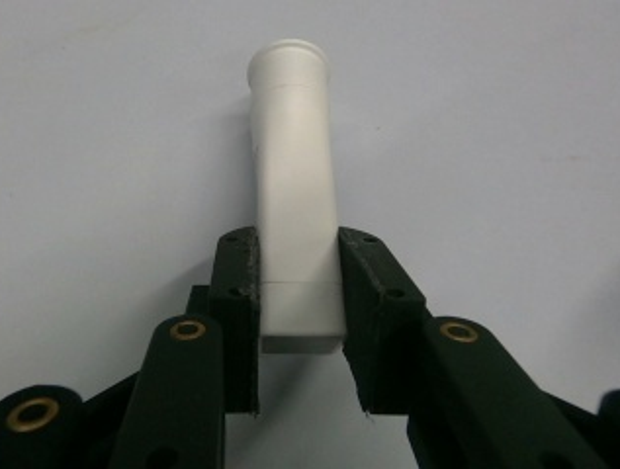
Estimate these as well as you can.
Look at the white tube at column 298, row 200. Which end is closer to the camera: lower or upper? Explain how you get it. Ends: lower column 302, row 352; upper column 294, row 39
Axis, upper to lower (right, down, forward): (0.03, 0.93, -0.37)
Result: Lower
